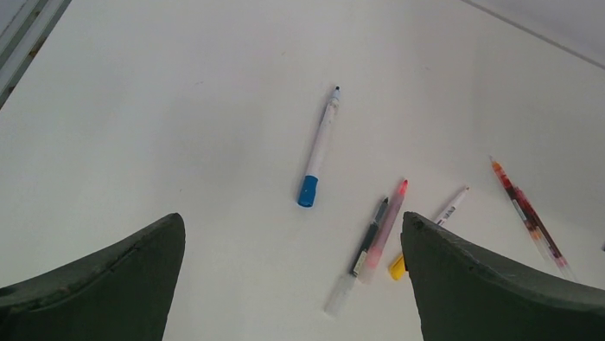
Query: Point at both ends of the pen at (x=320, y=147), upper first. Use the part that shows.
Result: (x=337, y=86) and (x=302, y=206)
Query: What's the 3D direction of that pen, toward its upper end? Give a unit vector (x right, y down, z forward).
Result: [0.26, -0.86, 0.44]
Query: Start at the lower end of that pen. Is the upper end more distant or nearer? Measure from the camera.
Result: more distant
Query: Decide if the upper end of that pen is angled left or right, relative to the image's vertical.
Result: right
